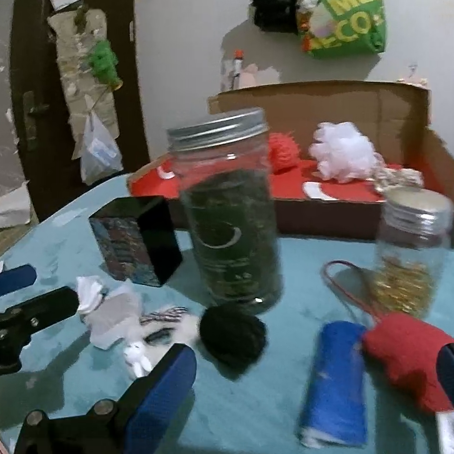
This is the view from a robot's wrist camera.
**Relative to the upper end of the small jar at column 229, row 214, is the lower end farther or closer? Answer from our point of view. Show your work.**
Ends: lower column 251, row 312; upper column 213, row 114
Axis, upper to lower (right, down, forward): (0.19, 0.89, 0.41)
Result: Farther

